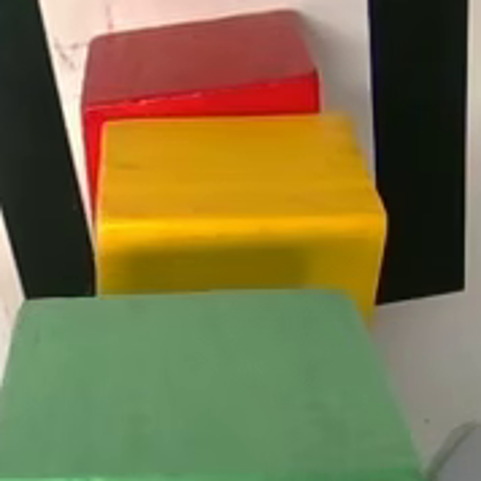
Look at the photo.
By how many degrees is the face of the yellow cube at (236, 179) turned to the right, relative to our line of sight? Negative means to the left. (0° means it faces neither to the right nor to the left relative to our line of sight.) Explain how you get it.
Normal (right, down, forward): (0.04, -0.90, -0.44)
Result: 5
